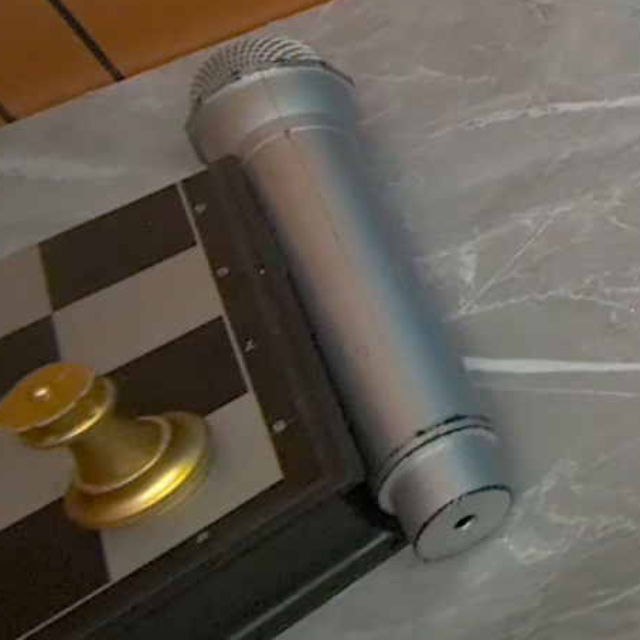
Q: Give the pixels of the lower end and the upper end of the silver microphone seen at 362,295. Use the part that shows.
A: 468,547 and 254,38
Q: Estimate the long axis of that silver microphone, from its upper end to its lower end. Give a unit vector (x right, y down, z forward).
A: [0.27, 0.69, -0.67]
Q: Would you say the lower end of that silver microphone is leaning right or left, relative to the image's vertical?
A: Right
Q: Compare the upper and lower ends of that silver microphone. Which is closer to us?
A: Lower
